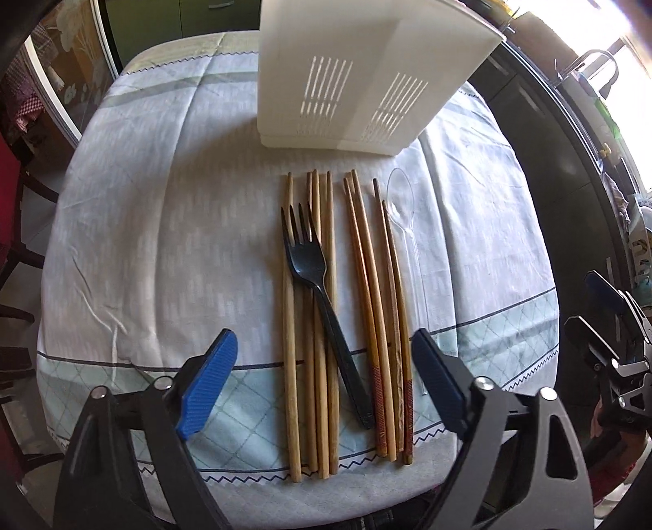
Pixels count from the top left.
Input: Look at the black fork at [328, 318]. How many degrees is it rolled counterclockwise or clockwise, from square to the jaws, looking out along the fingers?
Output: 22 degrees counterclockwise.
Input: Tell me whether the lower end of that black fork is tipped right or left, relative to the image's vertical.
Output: Right.
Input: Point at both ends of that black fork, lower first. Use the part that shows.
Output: [371, 427] and [287, 206]
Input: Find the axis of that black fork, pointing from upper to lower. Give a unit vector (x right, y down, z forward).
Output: x=0.35, y=0.93, z=-0.11
